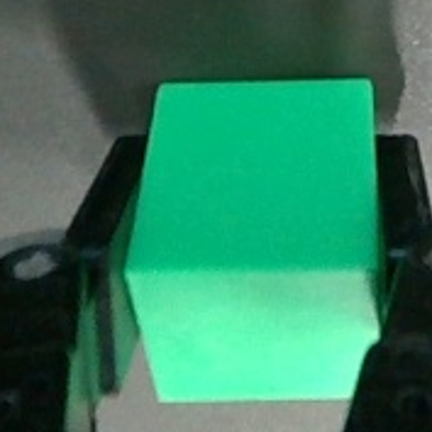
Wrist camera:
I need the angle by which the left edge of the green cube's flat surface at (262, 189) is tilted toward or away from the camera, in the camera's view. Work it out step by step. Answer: Normal (right, down, forward): x=-0.10, y=-0.55, z=-0.83
Result: Away from the camera by 4 degrees.
